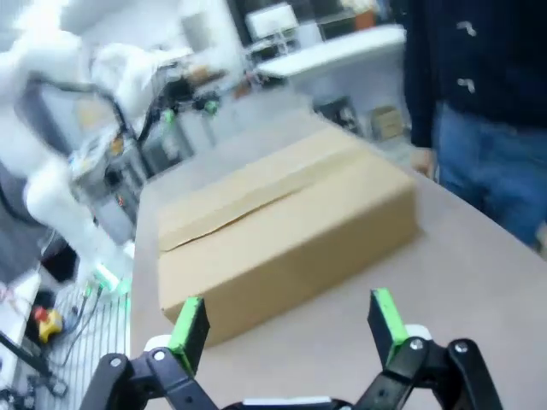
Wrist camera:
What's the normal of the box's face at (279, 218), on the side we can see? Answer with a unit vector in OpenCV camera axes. [-0.32, -0.77, -0.56]
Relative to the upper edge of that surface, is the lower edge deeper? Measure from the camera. Nope.
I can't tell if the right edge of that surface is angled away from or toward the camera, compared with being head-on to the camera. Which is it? Toward.
